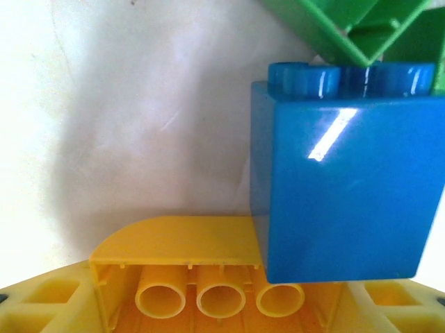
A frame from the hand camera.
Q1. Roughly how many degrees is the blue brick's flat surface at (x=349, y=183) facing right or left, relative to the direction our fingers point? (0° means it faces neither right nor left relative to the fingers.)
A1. 0°

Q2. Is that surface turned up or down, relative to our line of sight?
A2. down

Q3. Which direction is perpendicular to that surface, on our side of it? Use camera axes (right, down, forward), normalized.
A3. x=0.01, y=0.37, z=-0.93

